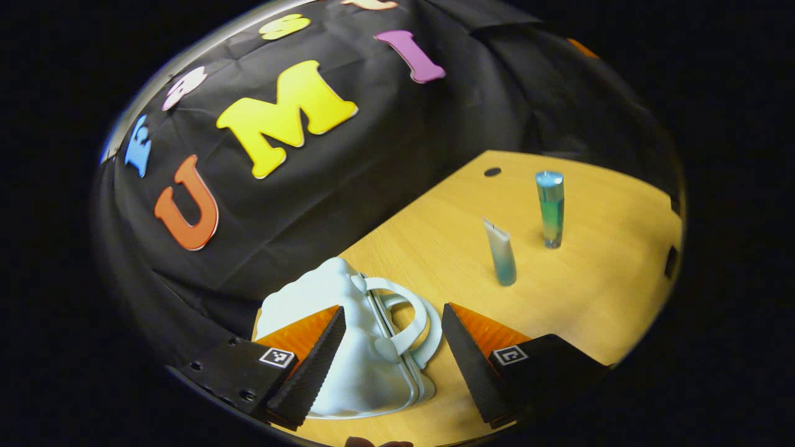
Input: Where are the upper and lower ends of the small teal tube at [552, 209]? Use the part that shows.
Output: [548, 170] and [552, 248]
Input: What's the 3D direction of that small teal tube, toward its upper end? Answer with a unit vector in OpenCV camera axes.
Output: (-0.49, -0.73, -0.48)
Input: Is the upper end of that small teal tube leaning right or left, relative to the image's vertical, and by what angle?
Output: 3 degrees left.
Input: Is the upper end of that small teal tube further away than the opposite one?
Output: No.
